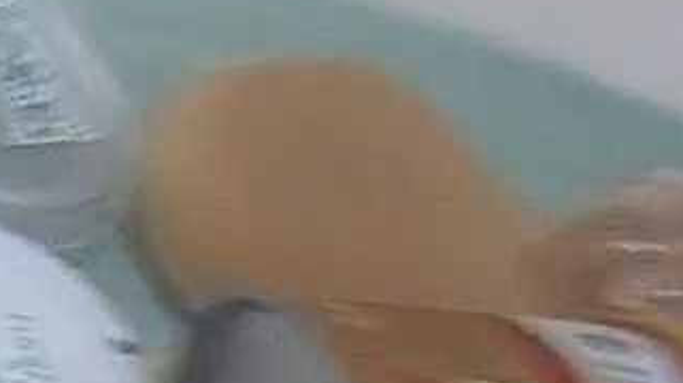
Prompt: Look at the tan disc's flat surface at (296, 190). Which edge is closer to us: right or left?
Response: The left edge.

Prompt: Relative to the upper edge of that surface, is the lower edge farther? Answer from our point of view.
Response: Nope.

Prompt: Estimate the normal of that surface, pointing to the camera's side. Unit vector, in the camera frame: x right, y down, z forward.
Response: x=0.52, y=-0.51, z=-0.68

